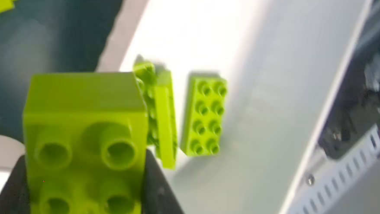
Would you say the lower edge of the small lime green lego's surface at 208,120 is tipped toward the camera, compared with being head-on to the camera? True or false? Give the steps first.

Normal (right, down, forward): (0.53, 0.36, -0.77)
Result: False.

